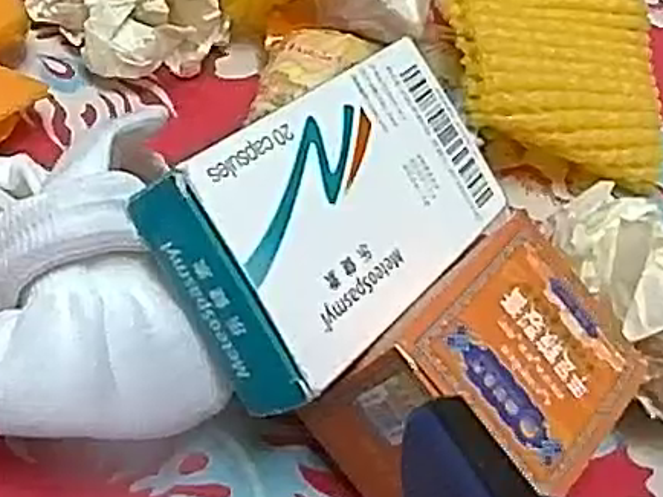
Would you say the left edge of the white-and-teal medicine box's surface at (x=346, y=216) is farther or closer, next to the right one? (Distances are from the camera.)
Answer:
closer
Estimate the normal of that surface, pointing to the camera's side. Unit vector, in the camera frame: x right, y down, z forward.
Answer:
[0.67, -0.32, -0.67]
